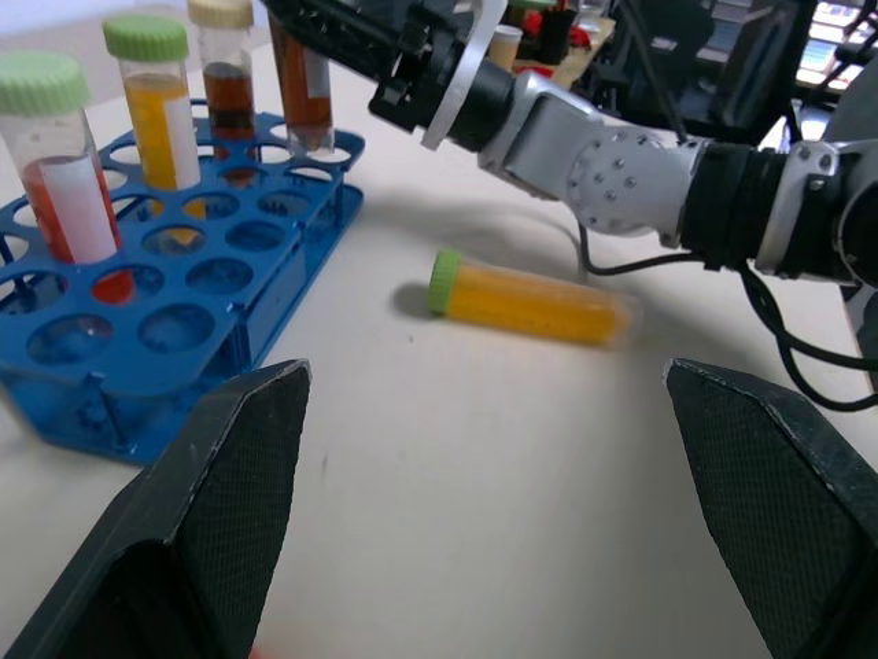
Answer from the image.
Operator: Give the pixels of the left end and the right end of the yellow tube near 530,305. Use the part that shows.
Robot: 429,285 and 636,325
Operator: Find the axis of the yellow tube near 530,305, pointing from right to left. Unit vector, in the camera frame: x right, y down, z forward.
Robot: x=-0.98, y=-0.19, z=0.01
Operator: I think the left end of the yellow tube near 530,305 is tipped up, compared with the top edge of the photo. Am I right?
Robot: yep
